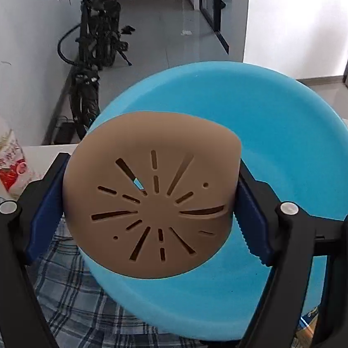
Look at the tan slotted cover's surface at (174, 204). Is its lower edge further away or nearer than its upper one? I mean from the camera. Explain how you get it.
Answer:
Normal (right, down, forward): (0.07, 0.25, -0.97)
Result: further away
